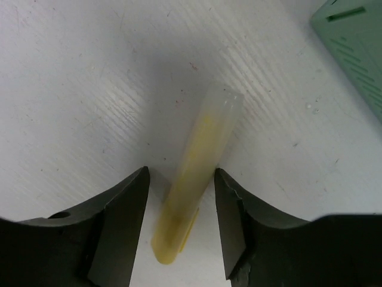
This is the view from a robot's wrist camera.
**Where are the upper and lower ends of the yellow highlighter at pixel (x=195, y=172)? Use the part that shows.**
(x=229, y=87) and (x=159, y=262)

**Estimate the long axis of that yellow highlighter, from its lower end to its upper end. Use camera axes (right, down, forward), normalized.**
(0.35, -0.91, -0.23)

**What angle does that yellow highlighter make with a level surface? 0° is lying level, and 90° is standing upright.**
6°.

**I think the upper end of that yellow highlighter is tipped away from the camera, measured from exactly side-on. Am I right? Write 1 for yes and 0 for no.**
0

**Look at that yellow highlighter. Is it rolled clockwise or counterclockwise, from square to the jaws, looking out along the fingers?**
Clockwise.

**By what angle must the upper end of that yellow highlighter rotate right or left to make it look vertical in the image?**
Turn it left by 22°.

